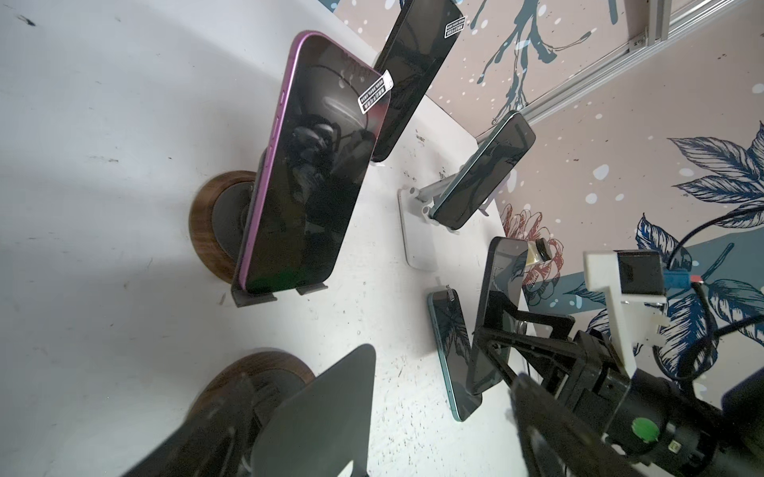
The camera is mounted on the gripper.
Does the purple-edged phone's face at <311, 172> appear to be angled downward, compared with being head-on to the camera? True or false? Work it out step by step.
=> Normal (right, down, forward): [0.68, 0.47, -0.56]
Result: true
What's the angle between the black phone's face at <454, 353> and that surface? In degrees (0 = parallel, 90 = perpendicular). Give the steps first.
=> Normal (right, down, forward): [0.69, -0.30, -0.66]
Other normal: [0.68, 0.47, -0.56]
Result: 46°
